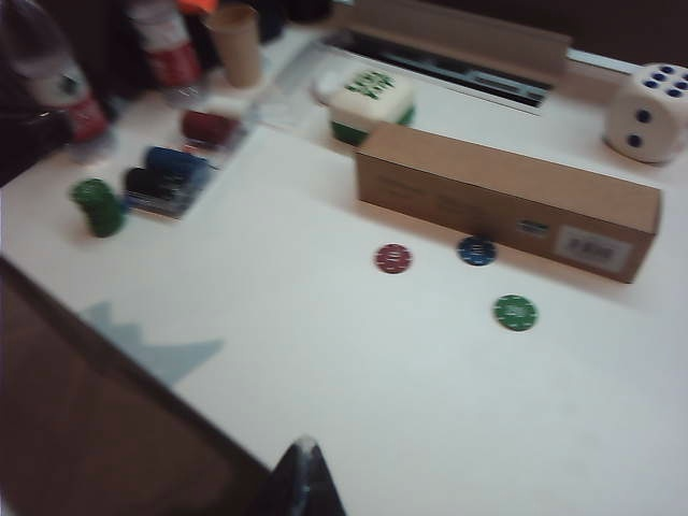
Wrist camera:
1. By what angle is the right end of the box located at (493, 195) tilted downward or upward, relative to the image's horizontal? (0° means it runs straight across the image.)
18 degrees downward
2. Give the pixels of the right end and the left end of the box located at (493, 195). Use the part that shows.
(651, 245) and (356, 152)
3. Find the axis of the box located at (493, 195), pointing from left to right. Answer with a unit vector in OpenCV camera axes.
(0.87, 0.35, -0.35)
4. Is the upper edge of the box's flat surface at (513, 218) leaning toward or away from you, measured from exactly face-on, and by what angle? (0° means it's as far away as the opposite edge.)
40 degrees toward me
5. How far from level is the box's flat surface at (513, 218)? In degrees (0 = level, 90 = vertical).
87 degrees
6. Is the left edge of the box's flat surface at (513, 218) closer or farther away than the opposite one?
farther away
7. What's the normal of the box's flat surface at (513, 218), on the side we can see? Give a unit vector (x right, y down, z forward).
(-0.48, 0.67, -0.56)
